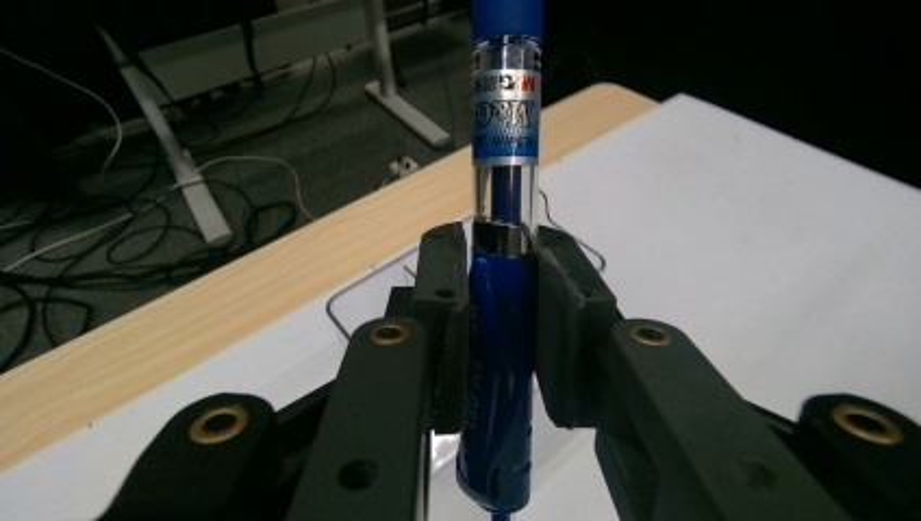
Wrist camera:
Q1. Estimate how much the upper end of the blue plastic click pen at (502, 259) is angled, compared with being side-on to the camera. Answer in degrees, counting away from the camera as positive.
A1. -4

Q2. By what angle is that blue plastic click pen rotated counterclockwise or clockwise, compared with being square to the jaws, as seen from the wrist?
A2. Clockwise by 1°

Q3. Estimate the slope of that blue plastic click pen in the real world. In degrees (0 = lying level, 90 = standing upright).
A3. 45°

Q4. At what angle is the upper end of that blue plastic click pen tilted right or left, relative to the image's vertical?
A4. Right by 1°

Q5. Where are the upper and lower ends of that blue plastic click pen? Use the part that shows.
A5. (506, 0) and (498, 518)

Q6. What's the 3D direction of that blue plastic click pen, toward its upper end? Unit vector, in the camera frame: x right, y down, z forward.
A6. [0.01, -1.00, -0.05]

